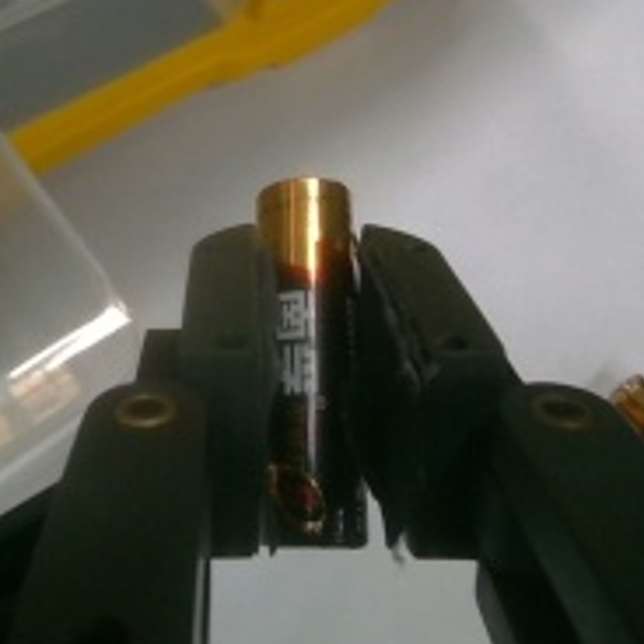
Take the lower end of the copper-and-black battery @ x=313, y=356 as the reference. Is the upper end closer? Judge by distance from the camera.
no
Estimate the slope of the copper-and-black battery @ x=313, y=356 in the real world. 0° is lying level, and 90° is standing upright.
4°
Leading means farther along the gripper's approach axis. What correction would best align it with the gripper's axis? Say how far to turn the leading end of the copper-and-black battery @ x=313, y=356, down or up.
turn it down by 43°
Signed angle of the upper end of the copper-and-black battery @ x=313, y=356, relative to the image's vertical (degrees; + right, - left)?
-1
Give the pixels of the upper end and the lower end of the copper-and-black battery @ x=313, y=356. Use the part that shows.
x=310, y=179 and x=316, y=544
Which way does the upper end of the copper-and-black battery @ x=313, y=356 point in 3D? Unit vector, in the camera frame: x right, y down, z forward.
x=-0.02, y=-0.92, z=0.39
